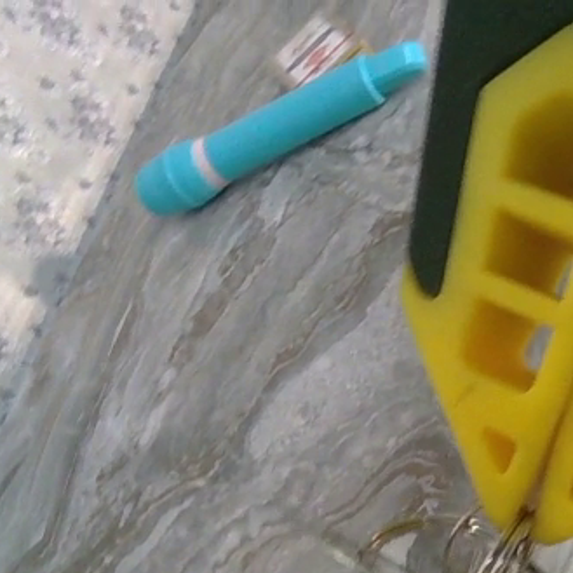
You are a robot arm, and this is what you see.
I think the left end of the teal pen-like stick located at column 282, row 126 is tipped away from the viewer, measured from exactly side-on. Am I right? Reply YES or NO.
YES
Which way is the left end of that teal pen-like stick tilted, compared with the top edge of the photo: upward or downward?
Down
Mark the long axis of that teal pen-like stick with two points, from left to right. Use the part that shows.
column 141, row 201 and column 424, row 52
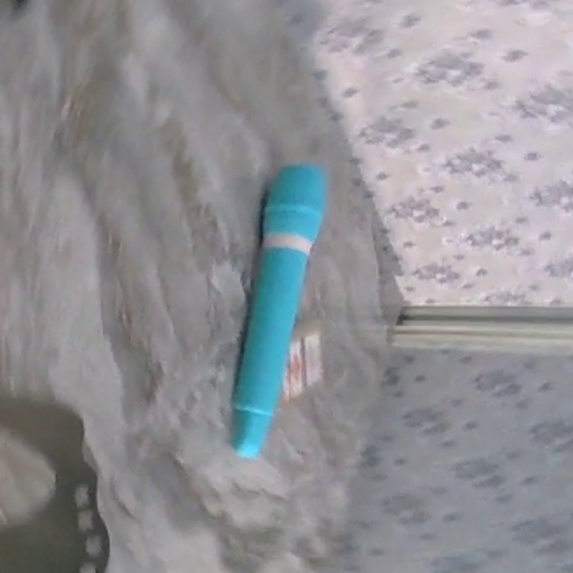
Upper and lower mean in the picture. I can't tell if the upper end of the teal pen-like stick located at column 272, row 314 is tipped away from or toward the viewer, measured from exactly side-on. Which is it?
Away
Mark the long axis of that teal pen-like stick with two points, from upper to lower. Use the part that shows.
column 303, row 165 and column 241, row 456
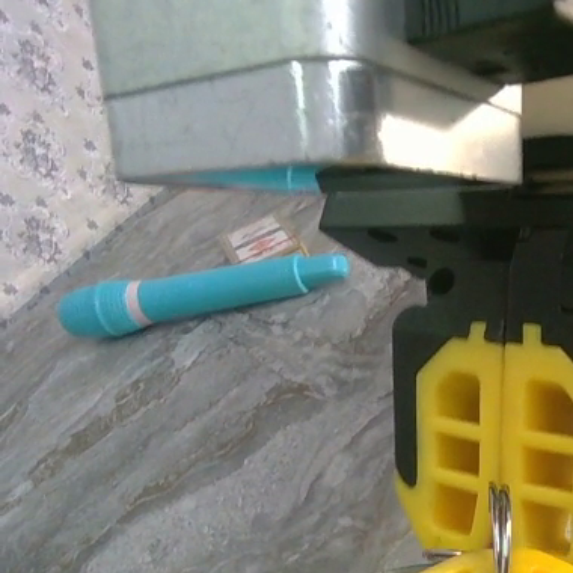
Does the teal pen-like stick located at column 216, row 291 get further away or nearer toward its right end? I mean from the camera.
Nearer
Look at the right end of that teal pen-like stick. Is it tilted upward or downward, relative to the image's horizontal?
Up
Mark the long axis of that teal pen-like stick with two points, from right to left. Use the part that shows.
column 348, row 264 and column 61, row 321
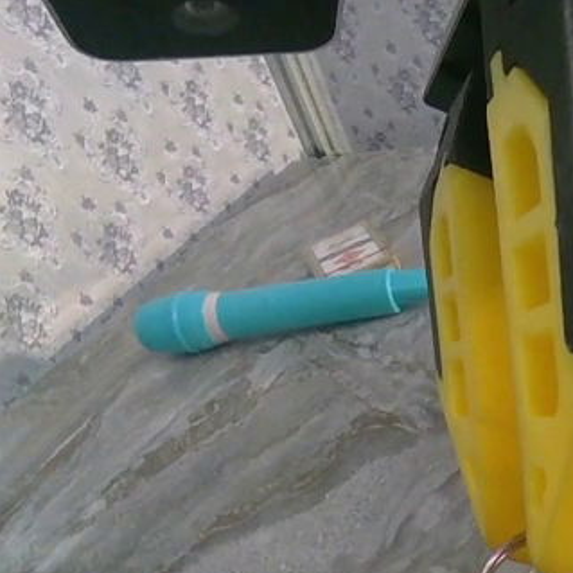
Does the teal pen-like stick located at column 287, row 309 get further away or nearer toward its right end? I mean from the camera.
Nearer
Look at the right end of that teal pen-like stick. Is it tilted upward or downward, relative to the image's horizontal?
Up
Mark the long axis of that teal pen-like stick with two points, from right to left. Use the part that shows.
column 427, row 286 and column 136, row 334
